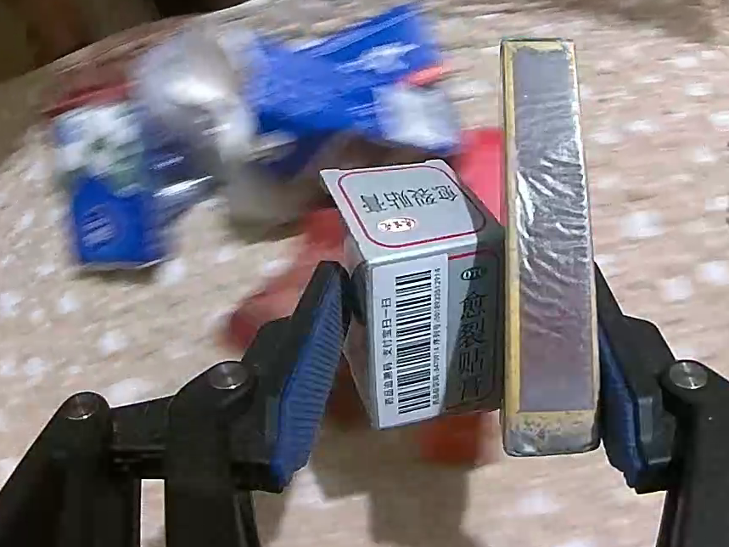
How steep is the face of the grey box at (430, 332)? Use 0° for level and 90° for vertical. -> 41 deg.
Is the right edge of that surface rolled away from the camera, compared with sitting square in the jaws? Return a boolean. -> True
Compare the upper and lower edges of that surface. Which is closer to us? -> The upper edge.
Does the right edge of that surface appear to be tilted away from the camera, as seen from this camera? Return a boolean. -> True
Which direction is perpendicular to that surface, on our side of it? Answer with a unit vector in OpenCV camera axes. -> x=0.13, y=0.29, z=-0.95
